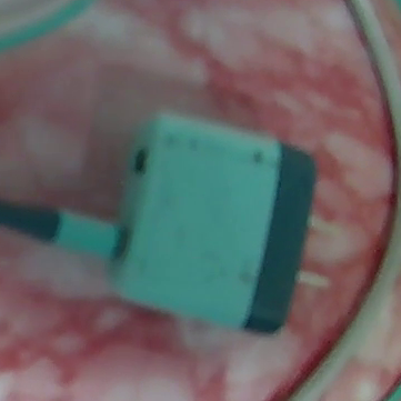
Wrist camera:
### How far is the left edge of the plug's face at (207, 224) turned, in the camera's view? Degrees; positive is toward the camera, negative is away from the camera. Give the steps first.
Normal (right, down, forward): x=0.22, y=0.02, z=-0.98
Result: 13

